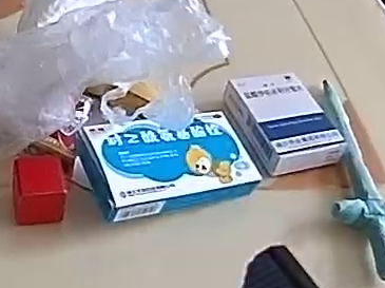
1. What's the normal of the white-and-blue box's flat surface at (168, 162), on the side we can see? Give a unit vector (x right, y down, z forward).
x=0.38, y=-0.64, z=-0.66
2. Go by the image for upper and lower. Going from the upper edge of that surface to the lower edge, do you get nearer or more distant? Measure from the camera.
Nearer
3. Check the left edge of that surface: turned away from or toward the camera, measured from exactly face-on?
Toward
